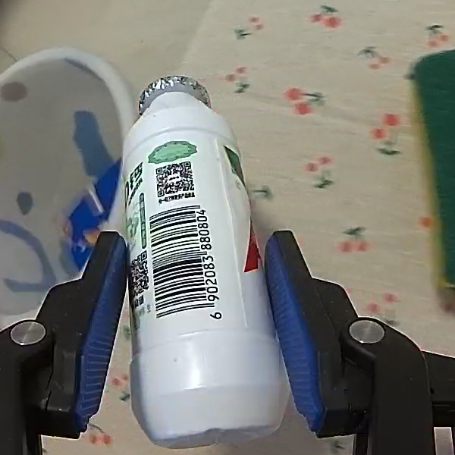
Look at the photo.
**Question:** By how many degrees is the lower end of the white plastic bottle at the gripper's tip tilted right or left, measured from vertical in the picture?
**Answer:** 7° right.

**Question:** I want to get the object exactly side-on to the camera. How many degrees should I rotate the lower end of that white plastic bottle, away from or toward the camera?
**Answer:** Turn it 25° away from the camera.

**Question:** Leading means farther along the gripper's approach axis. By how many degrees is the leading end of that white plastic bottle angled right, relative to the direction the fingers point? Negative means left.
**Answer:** -8

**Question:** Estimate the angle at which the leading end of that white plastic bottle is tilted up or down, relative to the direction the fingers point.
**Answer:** 37° up.

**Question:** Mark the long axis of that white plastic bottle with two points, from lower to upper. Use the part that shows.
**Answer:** (217, 444) and (172, 76)

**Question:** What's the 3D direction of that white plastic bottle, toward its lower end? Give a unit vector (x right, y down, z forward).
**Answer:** [0.15, 0.89, -0.42]

